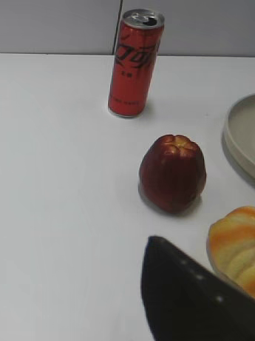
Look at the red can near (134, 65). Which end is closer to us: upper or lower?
Upper

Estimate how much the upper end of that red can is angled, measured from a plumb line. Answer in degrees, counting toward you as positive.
0

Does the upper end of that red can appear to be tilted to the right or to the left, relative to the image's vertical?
Right

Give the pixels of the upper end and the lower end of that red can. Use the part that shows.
(144, 9) and (124, 116)

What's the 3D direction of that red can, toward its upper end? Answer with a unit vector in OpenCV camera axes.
(0.15, -0.68, -0.71)

